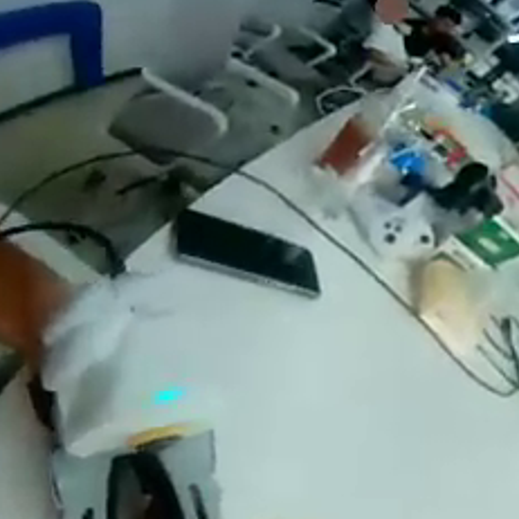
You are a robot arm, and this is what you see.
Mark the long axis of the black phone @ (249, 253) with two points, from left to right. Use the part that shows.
(172, 230) and (326, 279)
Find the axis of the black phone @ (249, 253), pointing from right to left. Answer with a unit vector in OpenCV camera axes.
[-0.87, -0.30, -0.39]
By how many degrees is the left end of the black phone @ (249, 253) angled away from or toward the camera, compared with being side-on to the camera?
22° toward the camera
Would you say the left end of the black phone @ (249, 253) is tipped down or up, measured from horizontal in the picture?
Up
